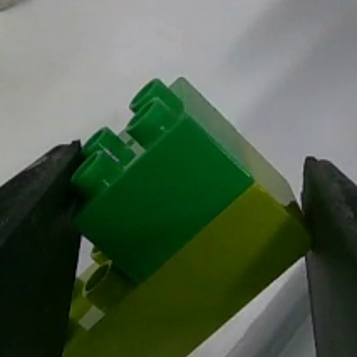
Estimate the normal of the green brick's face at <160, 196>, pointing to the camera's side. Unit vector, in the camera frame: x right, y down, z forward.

(0.01, 0.33, -0.94)

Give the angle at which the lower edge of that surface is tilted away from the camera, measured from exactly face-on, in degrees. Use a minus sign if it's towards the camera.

21

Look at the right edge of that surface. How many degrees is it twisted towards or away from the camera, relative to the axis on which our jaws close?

away by 5°

